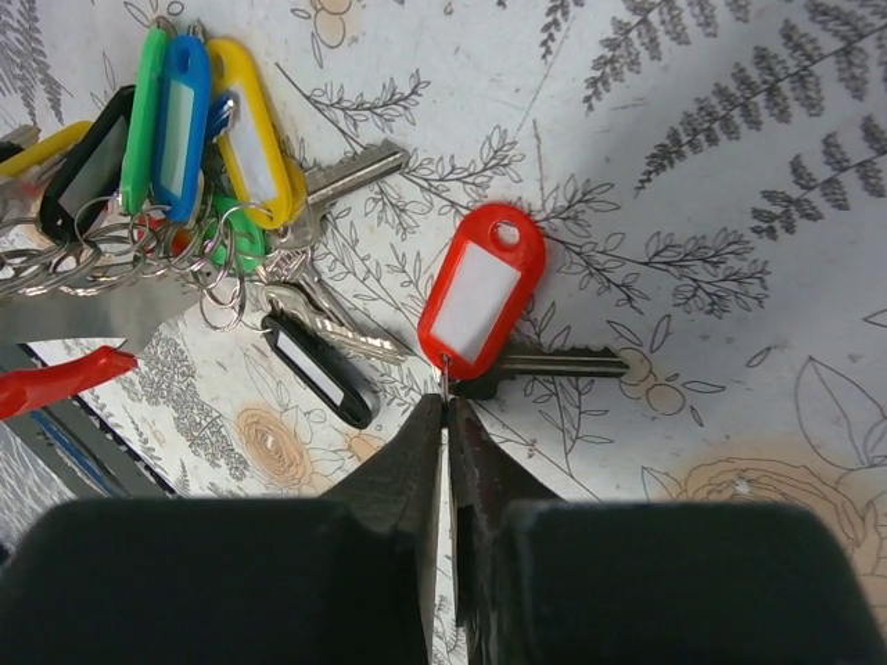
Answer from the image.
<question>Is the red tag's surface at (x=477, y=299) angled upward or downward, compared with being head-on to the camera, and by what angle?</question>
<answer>21° down</answer>
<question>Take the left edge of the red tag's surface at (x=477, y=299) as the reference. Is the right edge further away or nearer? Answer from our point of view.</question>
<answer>Nearer</answer>
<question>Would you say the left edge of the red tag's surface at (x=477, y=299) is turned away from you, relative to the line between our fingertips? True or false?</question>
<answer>True</answer>
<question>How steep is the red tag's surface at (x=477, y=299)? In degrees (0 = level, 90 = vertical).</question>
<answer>5°</answer>
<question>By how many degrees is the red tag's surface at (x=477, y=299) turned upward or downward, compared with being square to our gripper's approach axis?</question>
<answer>24° up</answer>
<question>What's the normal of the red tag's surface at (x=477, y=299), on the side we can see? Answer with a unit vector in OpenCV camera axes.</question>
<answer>x=-0.54, y=0.36, z=-0.76</answer>
